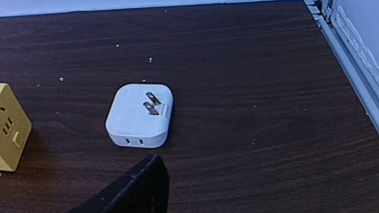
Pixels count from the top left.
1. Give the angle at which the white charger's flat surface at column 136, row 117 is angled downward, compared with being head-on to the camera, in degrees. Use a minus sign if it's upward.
-40
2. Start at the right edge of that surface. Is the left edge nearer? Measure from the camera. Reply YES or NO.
NO
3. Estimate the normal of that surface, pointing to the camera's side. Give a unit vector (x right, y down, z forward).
[-0.12, -0.66, -0.75]
